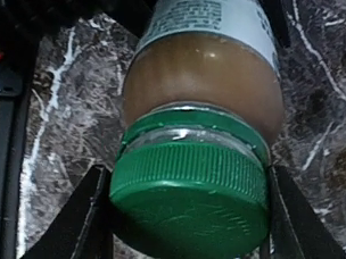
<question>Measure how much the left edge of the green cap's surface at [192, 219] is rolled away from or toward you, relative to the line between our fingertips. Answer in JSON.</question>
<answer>{"direction": "away", "degrees": 4}</answer>
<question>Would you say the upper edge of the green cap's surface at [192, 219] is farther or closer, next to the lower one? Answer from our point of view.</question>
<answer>closer</answer>
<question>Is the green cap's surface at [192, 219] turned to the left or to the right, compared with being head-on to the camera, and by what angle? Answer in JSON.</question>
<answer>{"direction": "left", "degrees": 5}</answer>
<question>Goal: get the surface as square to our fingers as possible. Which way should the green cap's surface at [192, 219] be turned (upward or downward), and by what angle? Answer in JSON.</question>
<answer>{"turn": "down", "degrees": 7}</answer>
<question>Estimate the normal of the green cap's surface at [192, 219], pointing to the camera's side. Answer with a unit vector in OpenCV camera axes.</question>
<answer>[-0.10, 0.64, -0.77]</answer>
